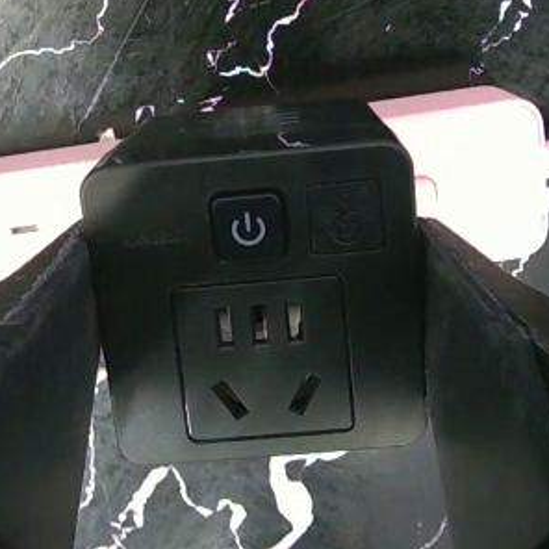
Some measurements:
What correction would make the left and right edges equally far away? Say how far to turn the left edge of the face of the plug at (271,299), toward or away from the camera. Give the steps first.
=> Normal (right, down, forward): (0.01, 0.32, -0.95)
Result: 0 degrees.
